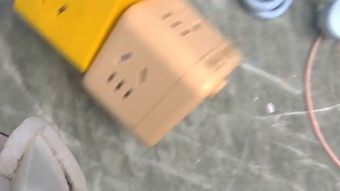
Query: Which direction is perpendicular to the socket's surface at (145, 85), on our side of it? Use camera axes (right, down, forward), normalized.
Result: [-0.28, 0.24, -0.93]
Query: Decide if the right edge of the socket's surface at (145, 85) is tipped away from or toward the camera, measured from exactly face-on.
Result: toward
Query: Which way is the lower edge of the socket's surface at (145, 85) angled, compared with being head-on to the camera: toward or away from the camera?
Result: away
